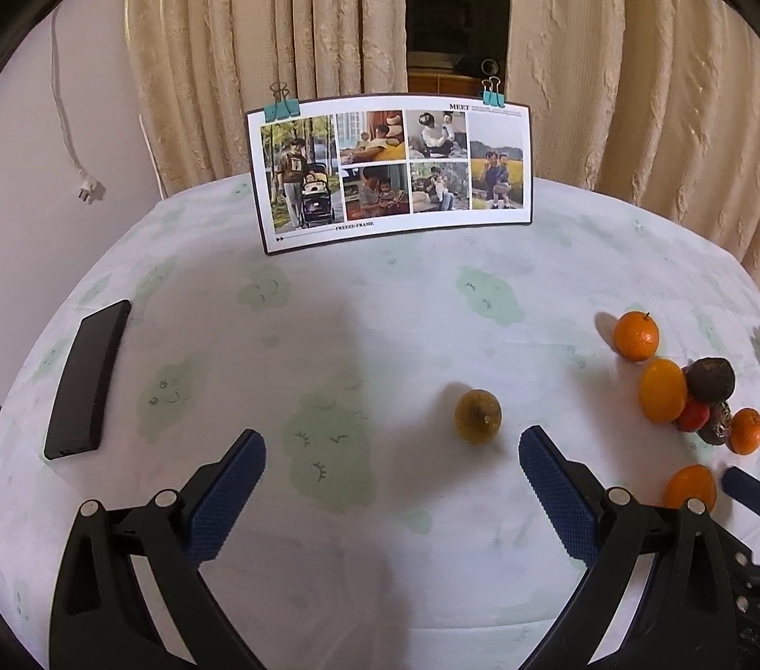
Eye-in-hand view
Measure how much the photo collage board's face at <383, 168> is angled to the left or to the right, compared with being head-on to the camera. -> Right by 12°.
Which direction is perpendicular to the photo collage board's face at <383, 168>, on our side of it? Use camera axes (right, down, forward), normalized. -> (0.20, 0.47, -0.86)
